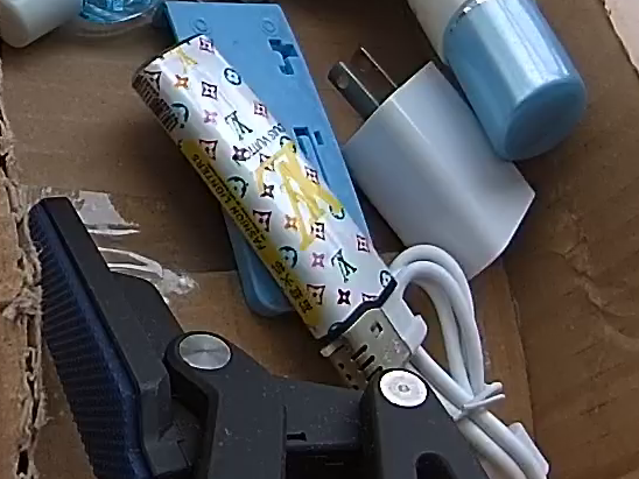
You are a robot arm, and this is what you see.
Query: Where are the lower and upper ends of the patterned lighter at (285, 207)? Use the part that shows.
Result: (395, 370) and (161, 49)
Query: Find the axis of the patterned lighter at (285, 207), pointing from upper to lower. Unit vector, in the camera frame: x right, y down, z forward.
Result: (0.61, 0.79, 0.07)
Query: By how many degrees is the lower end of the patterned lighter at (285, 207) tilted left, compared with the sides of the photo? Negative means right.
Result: -36
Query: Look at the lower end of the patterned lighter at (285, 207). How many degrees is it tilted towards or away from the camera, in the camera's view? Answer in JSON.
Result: {"direction": "none", "degrees": 0}
